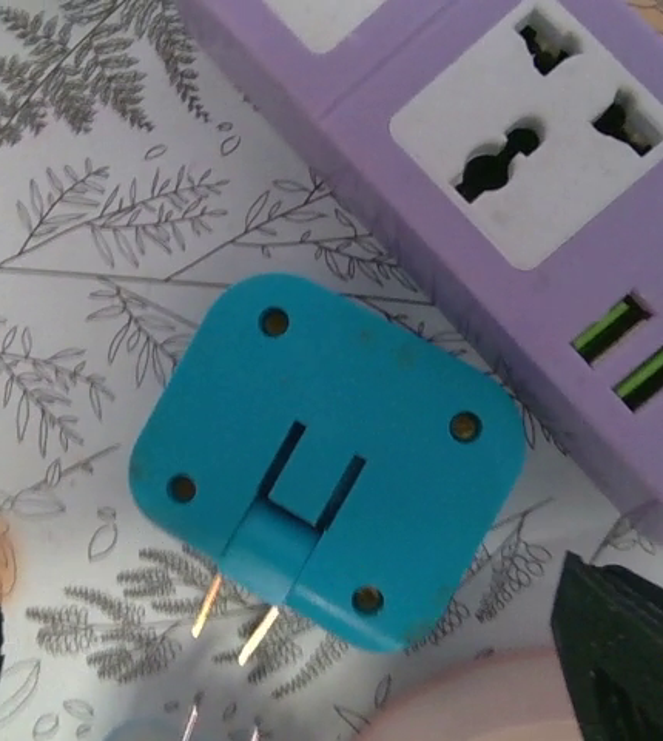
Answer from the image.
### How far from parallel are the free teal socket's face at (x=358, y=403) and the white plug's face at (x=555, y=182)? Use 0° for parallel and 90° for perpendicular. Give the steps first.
Normal (right, down, forward): (-0.05, -0.06, -1.00)
Other normal: (-0.07, -0.06, -1.00)
Result: 1 degree

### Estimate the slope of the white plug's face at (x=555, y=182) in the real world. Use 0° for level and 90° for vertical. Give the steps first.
Normal (right, down, forward): (-0.07, -0.06, -1.00)
Up: (-0.05, -0.05, -1.00)
Result: 1 degree

